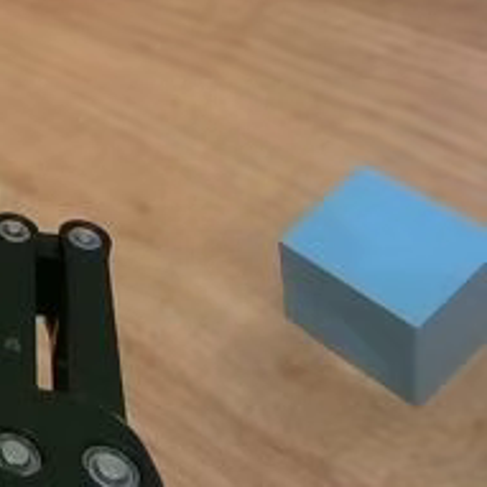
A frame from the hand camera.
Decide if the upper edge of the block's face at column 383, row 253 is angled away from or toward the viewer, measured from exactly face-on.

Away from the viewer

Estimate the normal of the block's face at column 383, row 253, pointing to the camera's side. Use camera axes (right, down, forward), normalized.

(-0.03, -0.57, -0.82)

